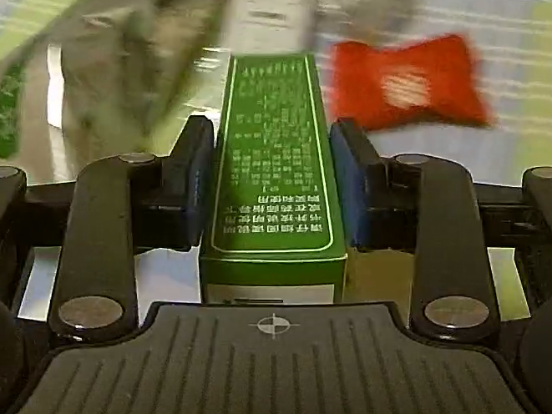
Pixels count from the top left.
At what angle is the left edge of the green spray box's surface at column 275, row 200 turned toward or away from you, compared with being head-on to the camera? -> away by 3°
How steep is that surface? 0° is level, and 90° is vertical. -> 25°
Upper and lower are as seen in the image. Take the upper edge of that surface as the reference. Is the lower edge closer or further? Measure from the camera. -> closer
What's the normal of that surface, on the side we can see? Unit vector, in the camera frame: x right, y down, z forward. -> (-0.04, -0.67, -0.74)
